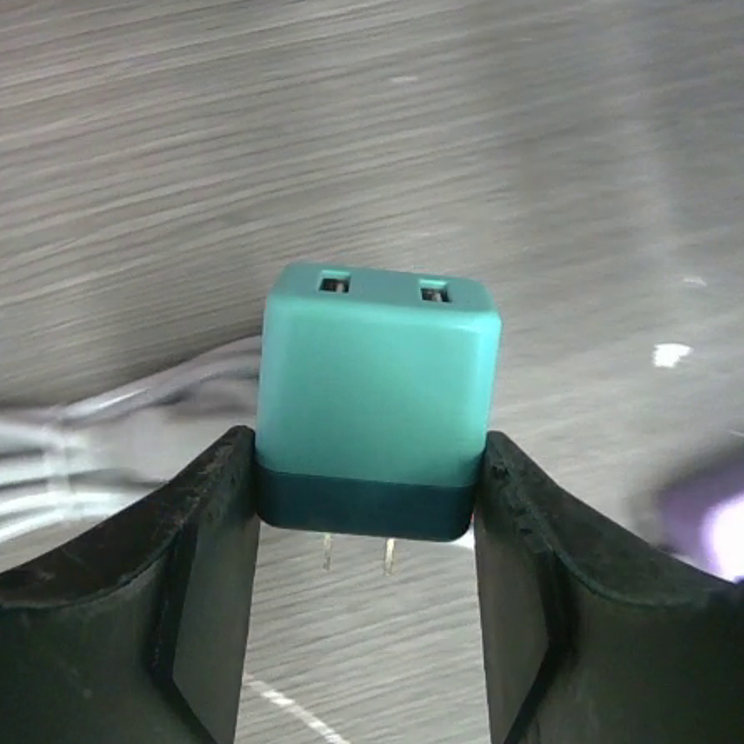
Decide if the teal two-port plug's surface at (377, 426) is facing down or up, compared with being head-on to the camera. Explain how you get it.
Normal (right, down, forward): [0.00, 0.35, -0.94]
Result: down

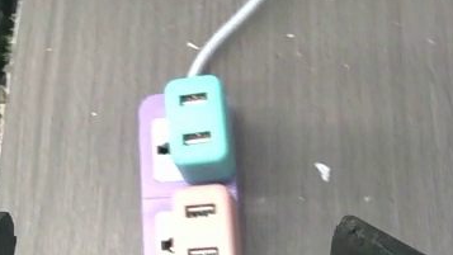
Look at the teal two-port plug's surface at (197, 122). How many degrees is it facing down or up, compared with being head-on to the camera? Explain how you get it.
Normal (right, down, forward): [-0.10, -0.30, -0.95]
Result: 18° up

